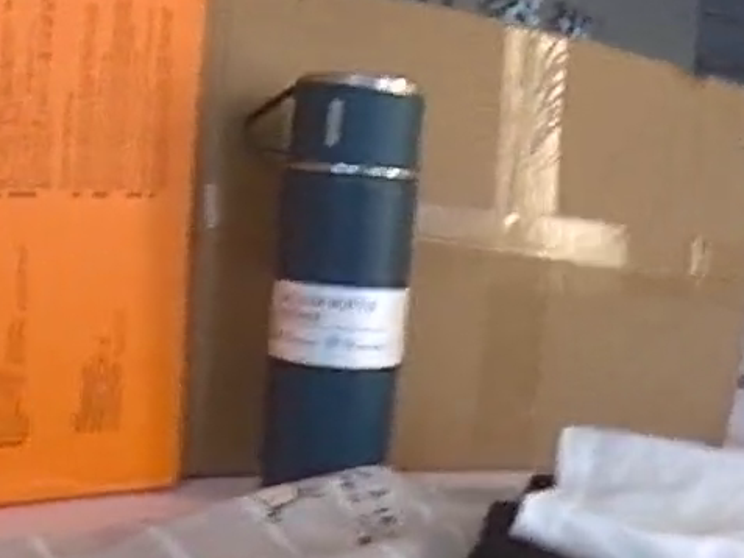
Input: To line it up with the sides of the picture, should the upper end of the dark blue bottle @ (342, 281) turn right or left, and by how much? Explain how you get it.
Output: Ends: upper (361, 74); lower (323, 490)
Result: Turn it 5° left
